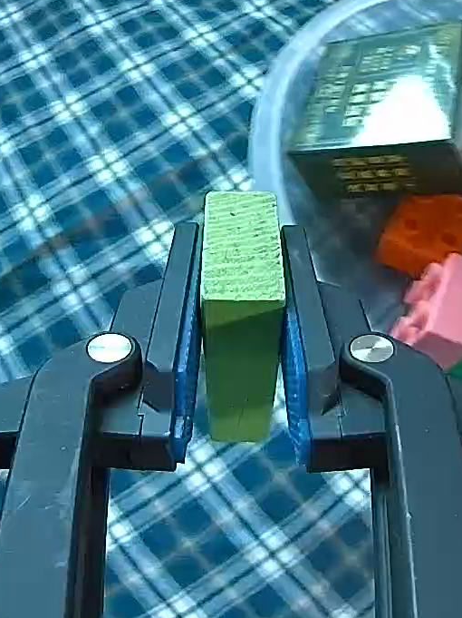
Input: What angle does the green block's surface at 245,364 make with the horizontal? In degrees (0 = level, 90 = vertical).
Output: 69 deg
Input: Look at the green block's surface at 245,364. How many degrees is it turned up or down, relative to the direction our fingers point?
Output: 14 deg down
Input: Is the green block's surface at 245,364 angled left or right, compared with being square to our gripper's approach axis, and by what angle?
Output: 2 deg left
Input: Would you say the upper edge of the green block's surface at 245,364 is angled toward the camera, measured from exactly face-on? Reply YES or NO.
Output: YES
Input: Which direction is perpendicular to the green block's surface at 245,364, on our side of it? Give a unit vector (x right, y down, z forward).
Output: (-0.03, 0.78, -0.63)
